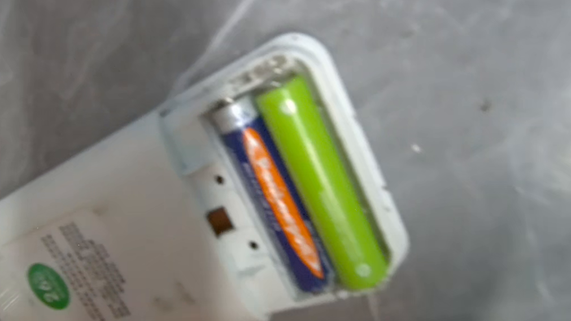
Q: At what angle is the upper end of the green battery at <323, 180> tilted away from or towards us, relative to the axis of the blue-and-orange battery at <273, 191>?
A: 0 deg.
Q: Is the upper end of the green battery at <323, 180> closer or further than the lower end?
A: Closer.
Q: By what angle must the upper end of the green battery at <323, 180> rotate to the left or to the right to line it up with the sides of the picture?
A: Turn it 24 deg to the right.
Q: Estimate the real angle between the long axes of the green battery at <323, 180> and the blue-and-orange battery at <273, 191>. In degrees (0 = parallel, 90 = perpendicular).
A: 1 deg.
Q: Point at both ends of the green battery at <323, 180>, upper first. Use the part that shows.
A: <280, 82> and <370, 288>
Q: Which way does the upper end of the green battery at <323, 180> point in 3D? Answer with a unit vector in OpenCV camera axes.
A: (-0.41, -0.86, -0.30)
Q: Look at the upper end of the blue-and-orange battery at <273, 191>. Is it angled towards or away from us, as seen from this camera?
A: Towards us.
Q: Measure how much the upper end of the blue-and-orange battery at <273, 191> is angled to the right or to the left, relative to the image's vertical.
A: 26 deg to the left.
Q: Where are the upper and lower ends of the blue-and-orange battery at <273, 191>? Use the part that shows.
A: <228, 99> and <321, 291>
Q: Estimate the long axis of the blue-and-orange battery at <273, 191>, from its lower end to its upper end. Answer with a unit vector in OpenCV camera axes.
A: (-0.42, -0.85, -0.31)
